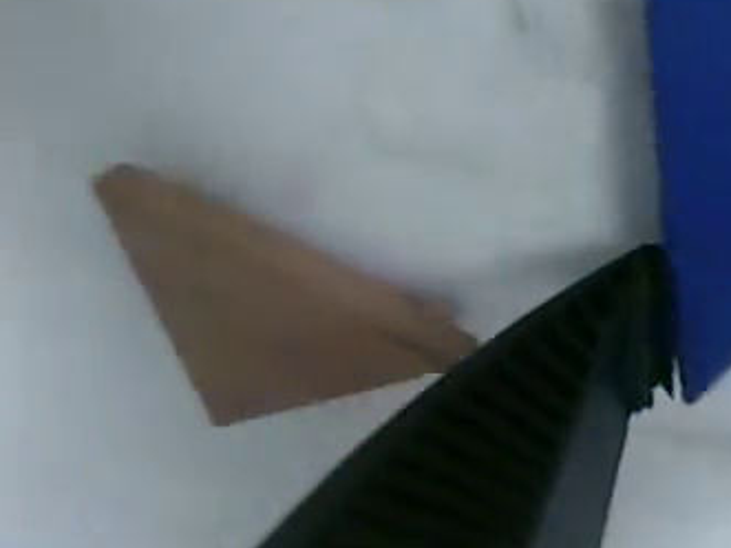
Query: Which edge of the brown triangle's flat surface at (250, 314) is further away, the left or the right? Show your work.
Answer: Normal (right, down, forward): [-0.33, 0.48, -0.81]
Result: left
